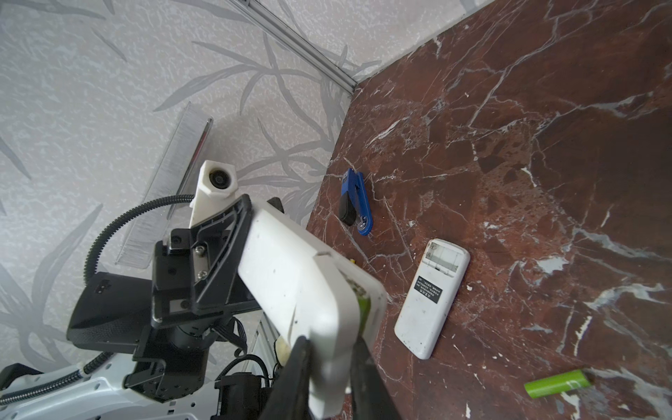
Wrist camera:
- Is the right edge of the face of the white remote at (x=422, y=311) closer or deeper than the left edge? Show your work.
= Normal (right, down, forward): (-0.81, -0.34, -0.49)
Result: closer
